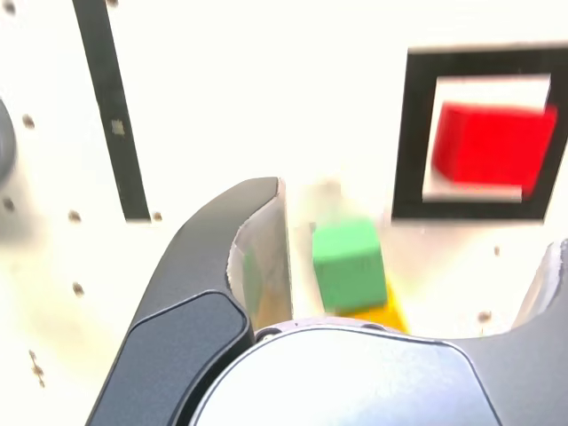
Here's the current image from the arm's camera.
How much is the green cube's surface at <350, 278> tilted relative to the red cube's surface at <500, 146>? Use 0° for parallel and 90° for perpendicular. 5°
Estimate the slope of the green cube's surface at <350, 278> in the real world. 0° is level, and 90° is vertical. 1°
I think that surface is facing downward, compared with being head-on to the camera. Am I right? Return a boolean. true
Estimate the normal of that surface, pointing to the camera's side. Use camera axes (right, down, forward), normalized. (-0.07, 0.39, -0.92)
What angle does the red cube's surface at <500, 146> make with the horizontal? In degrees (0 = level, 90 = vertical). 5°
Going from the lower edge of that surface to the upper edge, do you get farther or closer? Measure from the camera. closer
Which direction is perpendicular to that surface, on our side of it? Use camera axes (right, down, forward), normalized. (-0.15, 0.43, -0.89)
